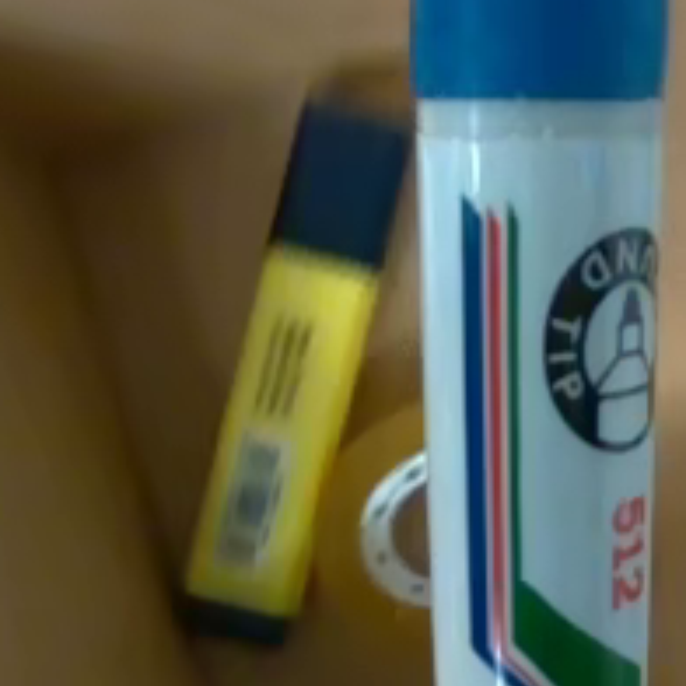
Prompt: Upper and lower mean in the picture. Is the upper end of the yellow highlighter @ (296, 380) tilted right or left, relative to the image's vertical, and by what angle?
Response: 14 degrees right

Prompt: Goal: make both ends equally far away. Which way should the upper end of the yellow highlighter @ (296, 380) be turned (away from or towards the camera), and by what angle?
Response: 0 degrees

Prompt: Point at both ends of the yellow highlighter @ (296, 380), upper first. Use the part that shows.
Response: (363, 115) and (232, 637)

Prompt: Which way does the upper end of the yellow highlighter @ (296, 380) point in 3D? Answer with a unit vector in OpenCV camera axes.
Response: (0.26, -0.97, 0.05)

